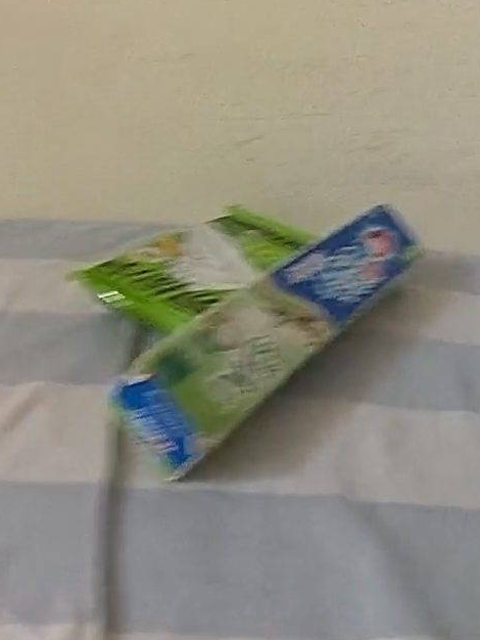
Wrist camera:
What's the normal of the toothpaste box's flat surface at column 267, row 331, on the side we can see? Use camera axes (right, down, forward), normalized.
(0.55, -0.50, -0.67)

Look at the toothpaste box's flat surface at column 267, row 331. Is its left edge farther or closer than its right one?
Closer

